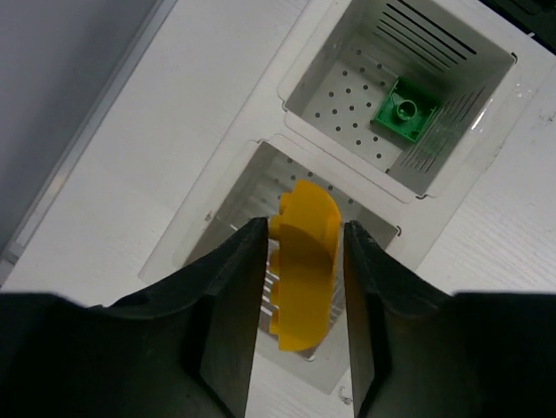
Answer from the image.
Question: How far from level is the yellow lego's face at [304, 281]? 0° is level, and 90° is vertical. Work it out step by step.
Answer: Normal (right, down, forward): x=-0.14, y=0.17, z=-0.97
Up: x=-0.12, y=0.14, z=-0.98
Result: 2 degrees.

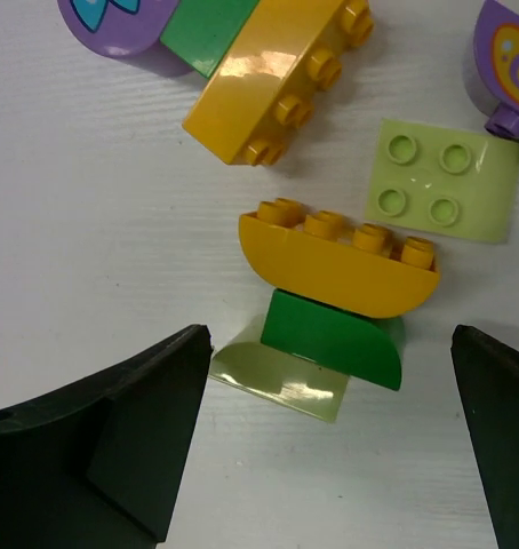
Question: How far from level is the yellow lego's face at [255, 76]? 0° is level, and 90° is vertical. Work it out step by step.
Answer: Normal (right, down, forward): x=-0.32, y=0.23, z=-0.92
Up: x=-0.33, y=0.23, z=-0.92
Result: 0 degrees.

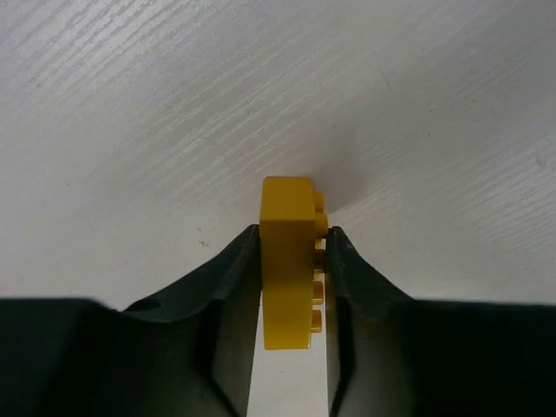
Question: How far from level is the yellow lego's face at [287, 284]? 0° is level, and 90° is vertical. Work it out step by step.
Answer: Normal (right, down, forward): x=0.00, y=0.48, z=-0.88
Up: x=-0.07, y=0.51, z=-0.86
Result: 4 degrees.

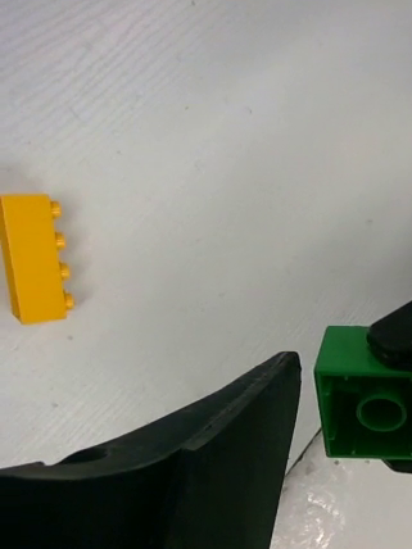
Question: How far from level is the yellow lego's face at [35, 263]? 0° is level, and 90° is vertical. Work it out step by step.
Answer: Normal (right, down, forward): x=0.40, y=0.11, z=-0.91
Up: x=0.39, y=0.09, z=-0.92
Result: 1 degree.

